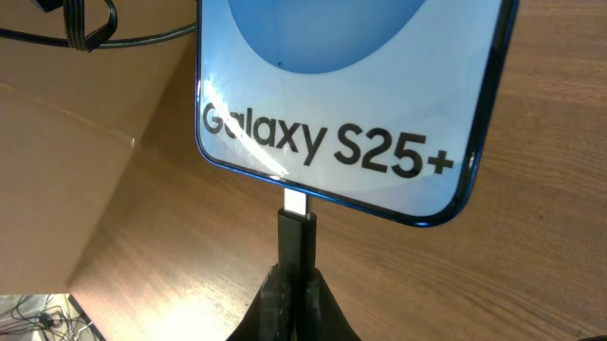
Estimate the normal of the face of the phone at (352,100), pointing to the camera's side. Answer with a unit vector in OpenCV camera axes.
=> x=-0.50, y=0.13, z=-0.85
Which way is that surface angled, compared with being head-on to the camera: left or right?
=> left
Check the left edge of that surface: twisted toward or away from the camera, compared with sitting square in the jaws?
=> away from the camera
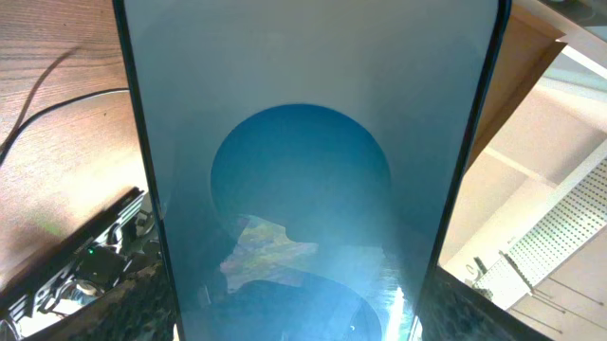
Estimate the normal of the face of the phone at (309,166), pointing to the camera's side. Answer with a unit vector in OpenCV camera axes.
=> x=-0.02, y=0.38, z=-0.93
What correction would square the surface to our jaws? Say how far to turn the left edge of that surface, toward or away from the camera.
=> turn it toward the camera by 1 deg
